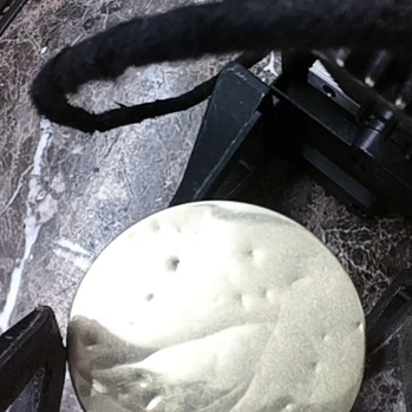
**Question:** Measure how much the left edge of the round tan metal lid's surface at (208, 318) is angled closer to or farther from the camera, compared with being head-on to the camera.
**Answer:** Farther by 2°.

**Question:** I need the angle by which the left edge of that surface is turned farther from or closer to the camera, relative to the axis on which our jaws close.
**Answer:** Closer by 1°.

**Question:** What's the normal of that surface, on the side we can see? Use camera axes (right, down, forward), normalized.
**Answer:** (-0.04, -0.37, -0.93)

